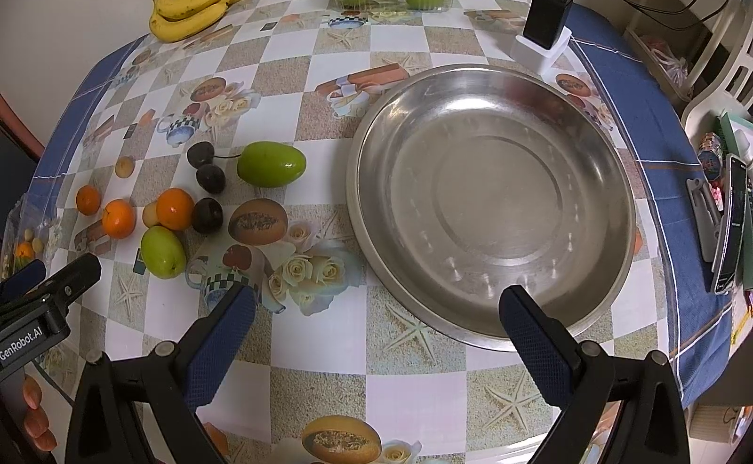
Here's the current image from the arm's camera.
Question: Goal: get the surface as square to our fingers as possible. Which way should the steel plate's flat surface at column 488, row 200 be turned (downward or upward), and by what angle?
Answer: Turn it 38° downward

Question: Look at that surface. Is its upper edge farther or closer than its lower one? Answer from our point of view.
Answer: Farther

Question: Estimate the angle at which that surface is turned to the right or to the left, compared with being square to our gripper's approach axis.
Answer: 4° to the left

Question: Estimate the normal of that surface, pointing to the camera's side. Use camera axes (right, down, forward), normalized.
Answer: [-0.04, -0.30, -0.95]

